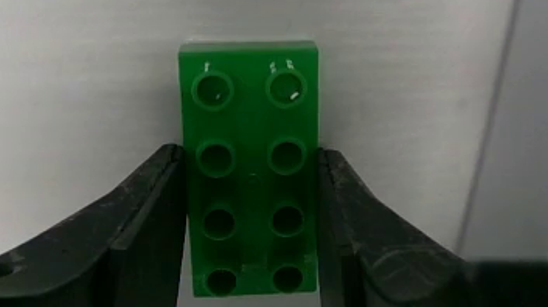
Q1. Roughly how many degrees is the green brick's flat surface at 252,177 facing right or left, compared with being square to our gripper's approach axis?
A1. 3 deg right

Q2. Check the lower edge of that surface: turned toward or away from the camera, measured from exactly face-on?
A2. Away

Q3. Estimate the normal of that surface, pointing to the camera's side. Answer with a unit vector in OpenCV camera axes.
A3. (0.03, 0.36, -0.93)

